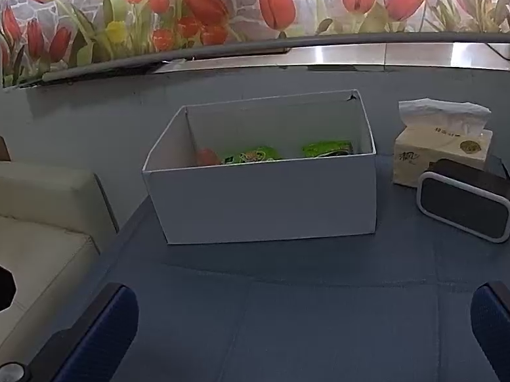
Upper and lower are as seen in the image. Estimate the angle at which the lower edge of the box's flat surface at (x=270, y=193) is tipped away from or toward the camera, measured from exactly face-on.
35° away from the camera.
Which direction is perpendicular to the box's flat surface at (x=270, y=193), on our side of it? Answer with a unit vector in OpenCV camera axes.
(-0.10, 0.57, -0.82)
